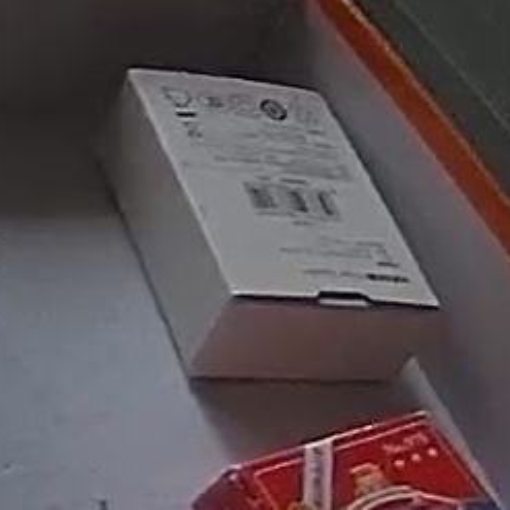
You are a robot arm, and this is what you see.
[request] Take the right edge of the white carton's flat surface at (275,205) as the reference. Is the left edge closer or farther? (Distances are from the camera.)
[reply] Closer.
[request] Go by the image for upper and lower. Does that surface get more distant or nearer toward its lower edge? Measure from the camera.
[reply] Nearer.
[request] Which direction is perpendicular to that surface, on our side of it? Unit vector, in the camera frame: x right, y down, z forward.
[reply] x=0.42, y=-0.69, z=-0.59
